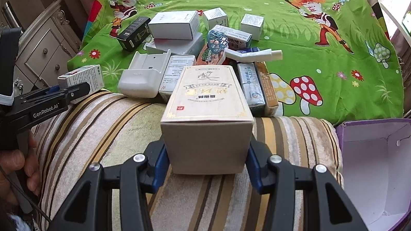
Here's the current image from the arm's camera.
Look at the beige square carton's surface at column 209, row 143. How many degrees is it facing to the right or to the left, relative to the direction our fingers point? 1 degree to the right.
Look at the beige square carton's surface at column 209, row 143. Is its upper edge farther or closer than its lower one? Closer.
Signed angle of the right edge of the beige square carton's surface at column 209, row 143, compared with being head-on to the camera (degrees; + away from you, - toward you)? 3
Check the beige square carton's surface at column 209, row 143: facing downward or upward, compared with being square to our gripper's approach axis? Downward.
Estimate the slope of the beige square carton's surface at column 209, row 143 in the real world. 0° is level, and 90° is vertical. 60 degrees.
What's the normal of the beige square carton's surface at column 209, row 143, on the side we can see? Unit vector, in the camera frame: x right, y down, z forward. x=0.01, y=0.58, z=-0.82
